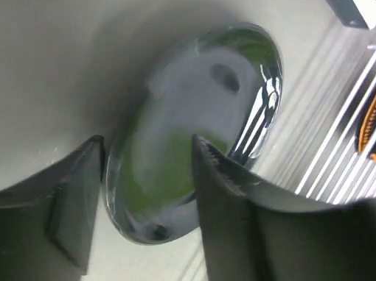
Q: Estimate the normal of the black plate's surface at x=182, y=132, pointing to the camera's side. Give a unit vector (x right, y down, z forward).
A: (0.58, 0.35, -0.73)
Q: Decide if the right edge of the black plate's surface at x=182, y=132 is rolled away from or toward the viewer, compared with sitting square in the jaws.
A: Away
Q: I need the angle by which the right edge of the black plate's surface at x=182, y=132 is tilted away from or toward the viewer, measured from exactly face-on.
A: 37 degrees away
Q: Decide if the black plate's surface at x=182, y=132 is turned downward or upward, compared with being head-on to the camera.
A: Down
